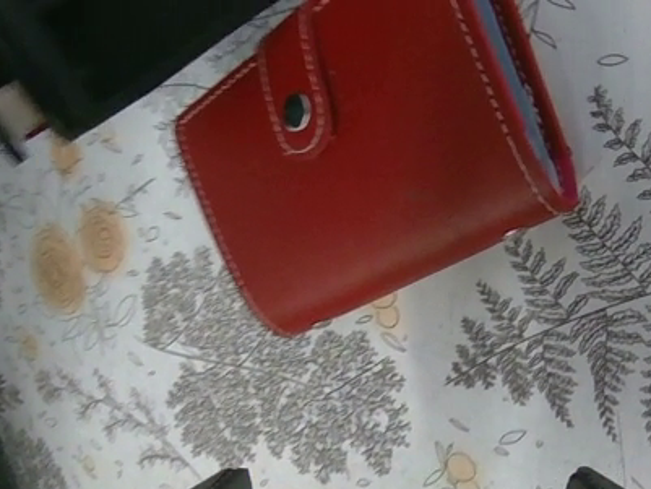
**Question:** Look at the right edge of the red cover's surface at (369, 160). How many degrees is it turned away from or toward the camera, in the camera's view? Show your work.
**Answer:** Normal (right, down, forward): x=-0.57, y=0.20, z=-0.80
Result: 32 degrees toward

